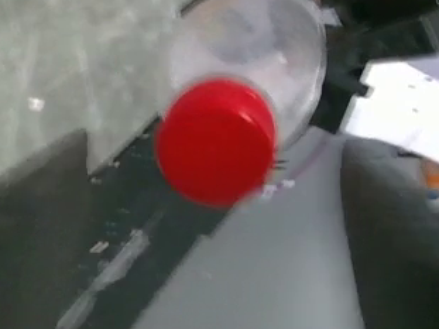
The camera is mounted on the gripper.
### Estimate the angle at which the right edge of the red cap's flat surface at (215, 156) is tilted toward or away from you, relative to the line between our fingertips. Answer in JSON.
{"direction": "toward", "degrees": 6}

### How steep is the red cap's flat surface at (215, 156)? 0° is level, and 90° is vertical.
61°

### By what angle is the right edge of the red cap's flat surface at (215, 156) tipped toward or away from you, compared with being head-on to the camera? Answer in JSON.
{"direction": "toward", "degrees": 10}

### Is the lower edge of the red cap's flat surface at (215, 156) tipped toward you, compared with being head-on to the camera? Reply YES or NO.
NO

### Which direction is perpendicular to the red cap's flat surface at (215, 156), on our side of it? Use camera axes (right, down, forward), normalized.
x=-0.14, y=0.50, z=-0.85

